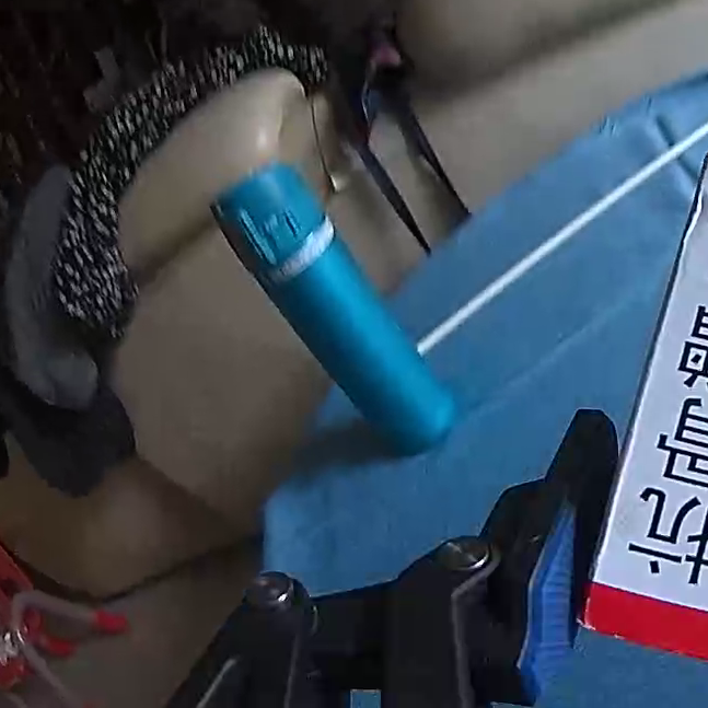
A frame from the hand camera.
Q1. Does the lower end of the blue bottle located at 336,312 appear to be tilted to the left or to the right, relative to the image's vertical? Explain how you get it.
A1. Ends: lower 438,442; upper 246,175
Result: right

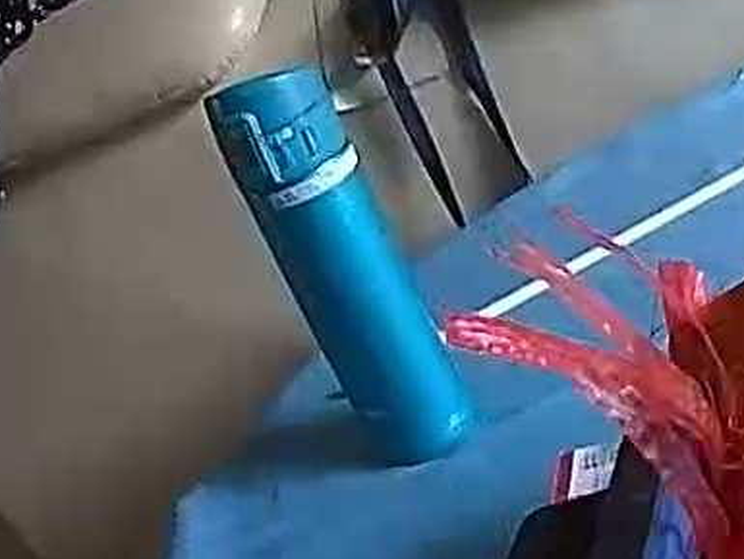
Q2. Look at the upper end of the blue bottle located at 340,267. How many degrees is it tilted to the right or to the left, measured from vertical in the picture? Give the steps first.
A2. Ends: upper 252,74; lower 437,456
Result: 26 degrees left

